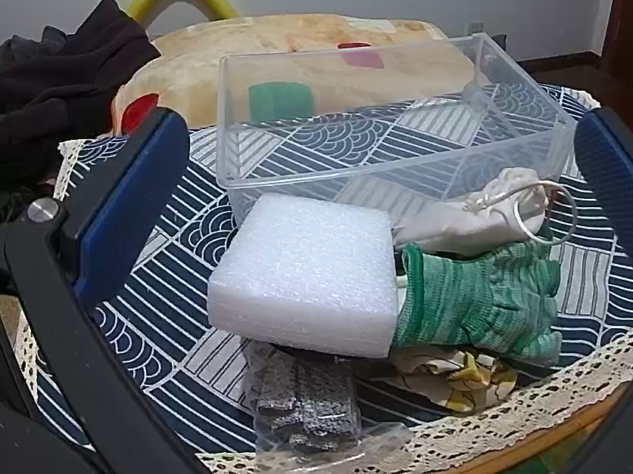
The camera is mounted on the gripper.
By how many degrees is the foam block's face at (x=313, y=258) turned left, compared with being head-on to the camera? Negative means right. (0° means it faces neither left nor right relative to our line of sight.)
-7
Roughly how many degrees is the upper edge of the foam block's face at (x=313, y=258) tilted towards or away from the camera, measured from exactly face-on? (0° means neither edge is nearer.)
Away from the camera by 54°
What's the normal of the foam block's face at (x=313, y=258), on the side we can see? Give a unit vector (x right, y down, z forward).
(0.08, -0.84, -0.54)
